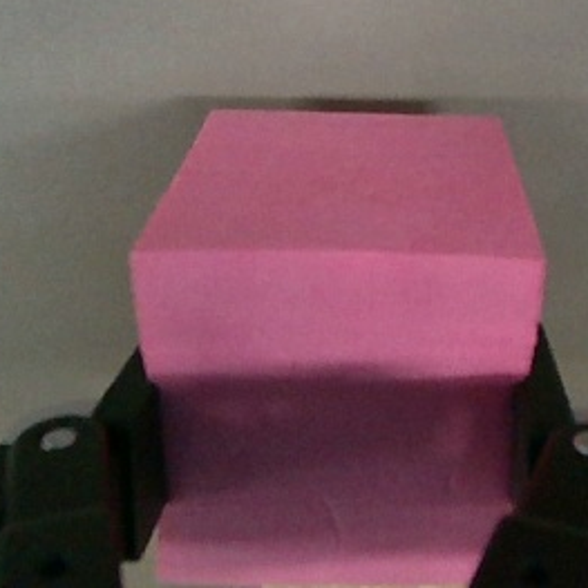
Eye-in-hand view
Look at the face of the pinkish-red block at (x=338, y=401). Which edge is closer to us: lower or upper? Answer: Upper.
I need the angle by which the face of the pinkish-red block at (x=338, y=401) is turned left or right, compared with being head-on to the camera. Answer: Left by 2 degrees.
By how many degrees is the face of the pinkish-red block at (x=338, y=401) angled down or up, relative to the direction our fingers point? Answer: Down by 11 degrees.
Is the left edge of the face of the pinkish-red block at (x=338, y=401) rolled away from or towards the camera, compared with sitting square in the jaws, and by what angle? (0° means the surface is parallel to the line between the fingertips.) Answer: Towards by 2 degrees.
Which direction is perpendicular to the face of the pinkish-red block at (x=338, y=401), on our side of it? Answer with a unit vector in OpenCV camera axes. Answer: [-0.07, 0.51, -0.85]
